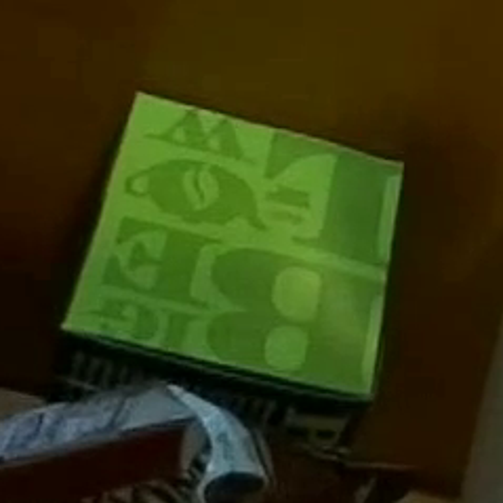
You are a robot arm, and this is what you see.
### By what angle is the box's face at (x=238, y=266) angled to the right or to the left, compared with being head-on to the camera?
14 degrees right

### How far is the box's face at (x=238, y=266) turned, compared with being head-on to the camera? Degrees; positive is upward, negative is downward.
39

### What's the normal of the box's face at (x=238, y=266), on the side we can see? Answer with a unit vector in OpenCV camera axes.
[0.20, -0.62, -0.76]

